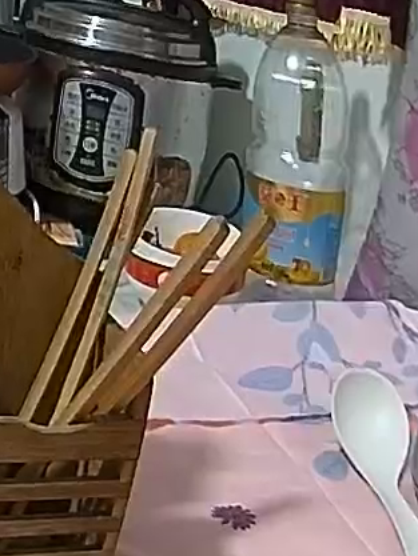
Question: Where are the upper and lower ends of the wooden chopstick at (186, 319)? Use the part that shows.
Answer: (273, 219) and (91, 416)

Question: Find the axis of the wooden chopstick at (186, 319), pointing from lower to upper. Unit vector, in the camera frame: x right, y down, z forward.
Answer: x=0.61, y=-0.62, z=-0.50

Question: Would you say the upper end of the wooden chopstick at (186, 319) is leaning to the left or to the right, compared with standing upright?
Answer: to the right

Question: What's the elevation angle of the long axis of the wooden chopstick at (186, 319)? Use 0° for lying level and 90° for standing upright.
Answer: 56°

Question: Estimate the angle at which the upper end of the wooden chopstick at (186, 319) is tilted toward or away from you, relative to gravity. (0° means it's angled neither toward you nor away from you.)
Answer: toward me by 18°

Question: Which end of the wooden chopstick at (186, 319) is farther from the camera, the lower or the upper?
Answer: the lower end

